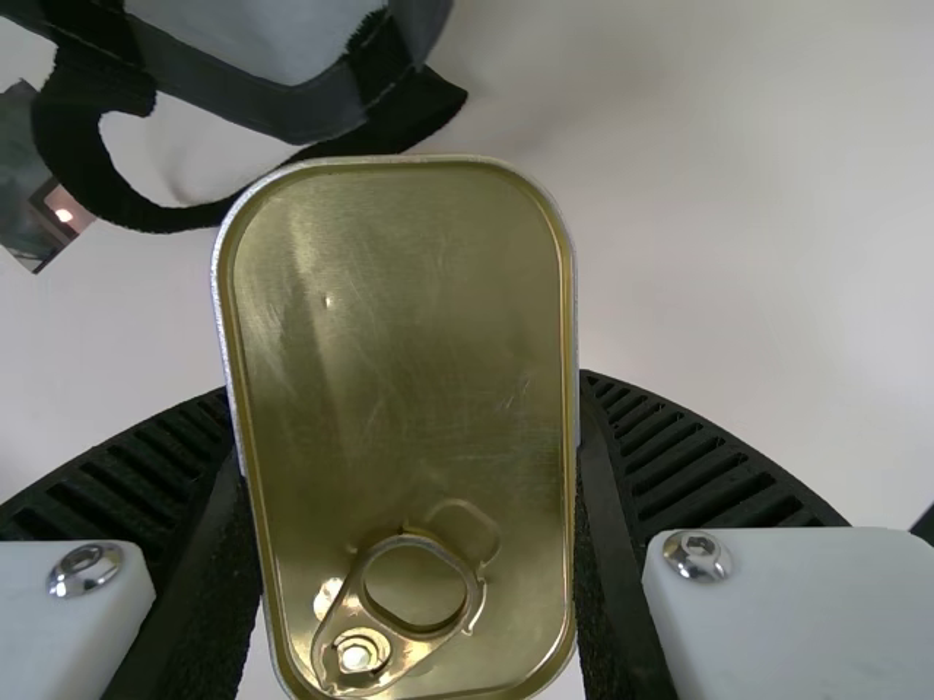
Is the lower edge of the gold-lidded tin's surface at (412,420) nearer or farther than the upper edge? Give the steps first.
Normal (right, down, forward): x=0.11, y=0.11, z=-0.99
Result: farther
